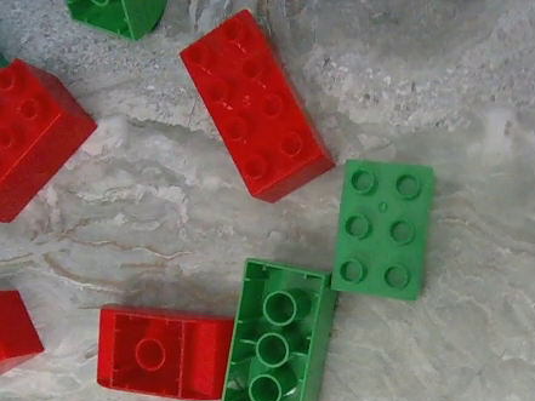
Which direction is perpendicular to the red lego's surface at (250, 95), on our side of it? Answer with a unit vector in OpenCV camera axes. [-0.38, -0.14, -0.92]
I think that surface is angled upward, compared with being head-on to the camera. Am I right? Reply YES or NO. YES
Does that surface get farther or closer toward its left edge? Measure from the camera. farther
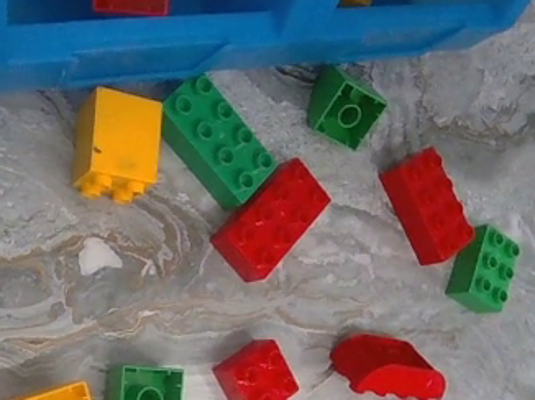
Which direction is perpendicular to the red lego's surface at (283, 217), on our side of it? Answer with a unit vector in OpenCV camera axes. [0.54, -0.19, -0.82]
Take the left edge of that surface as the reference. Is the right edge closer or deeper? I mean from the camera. deeper
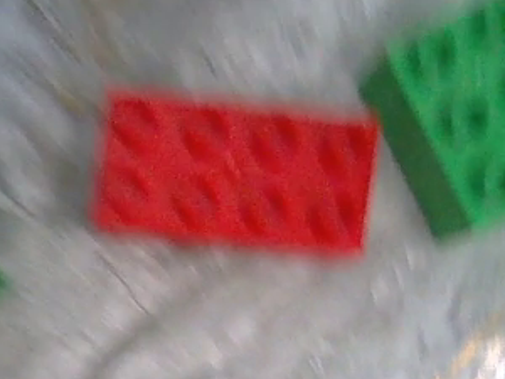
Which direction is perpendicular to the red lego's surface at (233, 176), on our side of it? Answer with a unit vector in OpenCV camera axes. [0.21, -0.20, -0.96]
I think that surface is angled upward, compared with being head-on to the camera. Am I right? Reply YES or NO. YES
